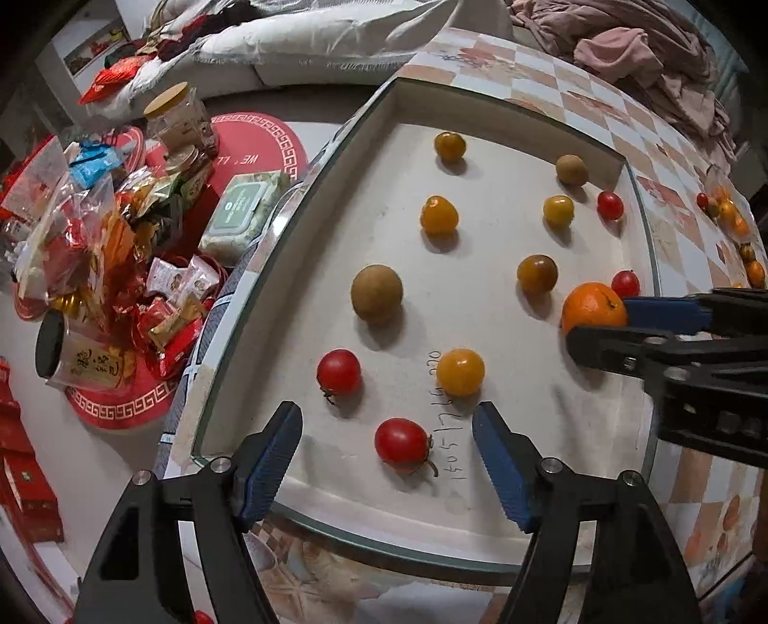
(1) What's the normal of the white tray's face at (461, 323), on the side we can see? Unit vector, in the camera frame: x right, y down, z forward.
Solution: [-0.02, -0.36, -0.93]
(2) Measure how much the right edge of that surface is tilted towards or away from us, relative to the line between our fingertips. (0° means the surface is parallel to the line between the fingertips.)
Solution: Towards by 2°
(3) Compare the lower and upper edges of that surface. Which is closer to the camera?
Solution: Lower
